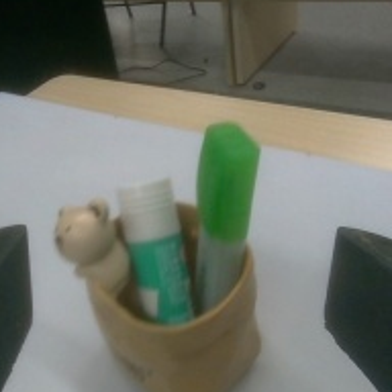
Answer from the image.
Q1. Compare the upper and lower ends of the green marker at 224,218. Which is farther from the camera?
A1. the lower end

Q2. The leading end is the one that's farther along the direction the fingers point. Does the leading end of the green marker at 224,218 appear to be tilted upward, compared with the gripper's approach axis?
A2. no

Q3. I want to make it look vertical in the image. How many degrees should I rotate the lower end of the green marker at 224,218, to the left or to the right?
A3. turn it 6 deg to the right

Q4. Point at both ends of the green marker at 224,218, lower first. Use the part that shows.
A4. 214,313 and 234,123

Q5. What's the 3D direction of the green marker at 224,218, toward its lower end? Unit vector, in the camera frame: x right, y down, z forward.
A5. (-0.05, 0.84, 0.54)

